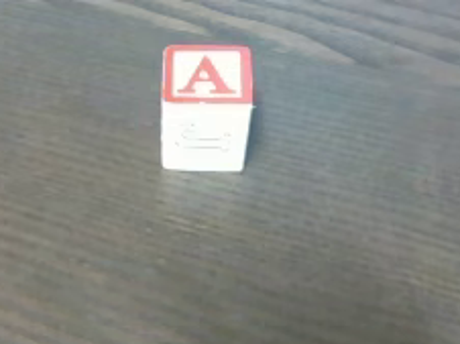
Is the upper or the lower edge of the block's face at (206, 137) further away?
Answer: Lower.
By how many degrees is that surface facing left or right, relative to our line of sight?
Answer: Left by 3 deg.
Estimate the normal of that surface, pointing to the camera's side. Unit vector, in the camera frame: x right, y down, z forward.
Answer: [-0.02, 0.71, -0.71]
